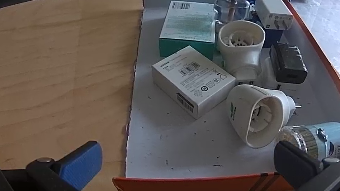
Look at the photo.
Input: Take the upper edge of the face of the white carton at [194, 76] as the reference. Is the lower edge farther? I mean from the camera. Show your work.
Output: Normal (right, down, forward): x=-0.04, y=-0.65, z=-0.76
Result: no
